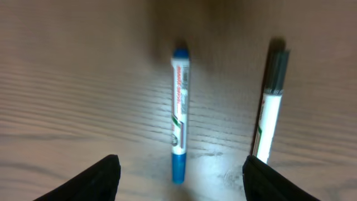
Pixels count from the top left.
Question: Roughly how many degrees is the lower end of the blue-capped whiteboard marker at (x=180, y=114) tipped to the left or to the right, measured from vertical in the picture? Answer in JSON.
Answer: {"direction": "left", "degrees": 2}

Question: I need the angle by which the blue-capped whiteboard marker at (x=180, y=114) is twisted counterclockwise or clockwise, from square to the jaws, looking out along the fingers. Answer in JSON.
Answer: {"direction": "CW", "degrees": 1}

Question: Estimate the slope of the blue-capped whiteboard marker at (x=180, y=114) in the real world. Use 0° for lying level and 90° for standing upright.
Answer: 1 degree

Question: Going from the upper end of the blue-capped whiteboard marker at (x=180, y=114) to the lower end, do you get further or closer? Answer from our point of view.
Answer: further

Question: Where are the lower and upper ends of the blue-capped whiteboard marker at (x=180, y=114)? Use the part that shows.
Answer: (x=177, y=183) and (x=182, y=48)

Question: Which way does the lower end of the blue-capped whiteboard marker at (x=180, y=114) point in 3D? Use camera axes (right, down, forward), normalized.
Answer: [-0.03, 0.94, 0.34]

